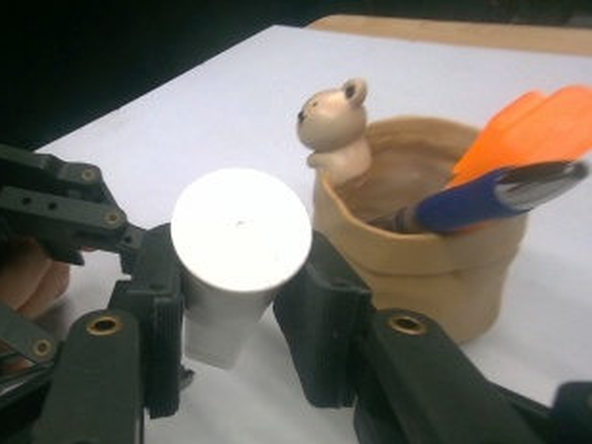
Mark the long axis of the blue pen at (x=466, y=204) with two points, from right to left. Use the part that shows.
(x=587, y=170) and (x=372, y=231)
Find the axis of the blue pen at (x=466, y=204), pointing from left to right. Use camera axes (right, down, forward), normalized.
[0.21, -0.13, -0.97]
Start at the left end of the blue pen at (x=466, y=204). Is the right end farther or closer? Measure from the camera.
Closer.
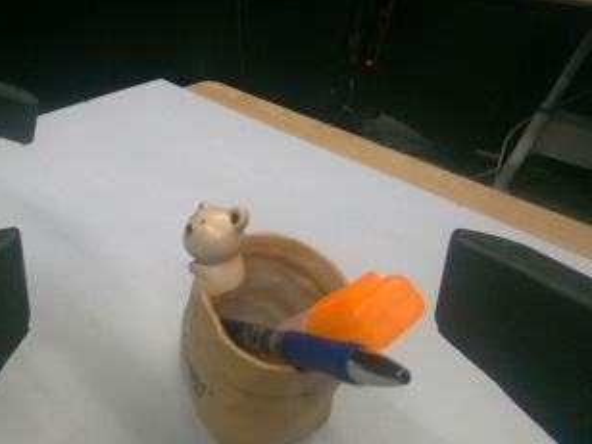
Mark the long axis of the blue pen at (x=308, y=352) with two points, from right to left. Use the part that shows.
(x=410, y=380) and (x=220, y=327)
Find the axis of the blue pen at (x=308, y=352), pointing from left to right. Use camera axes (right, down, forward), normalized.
[0.50, -0.14, -0.85]
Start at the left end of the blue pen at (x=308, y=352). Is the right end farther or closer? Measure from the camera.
Closer.
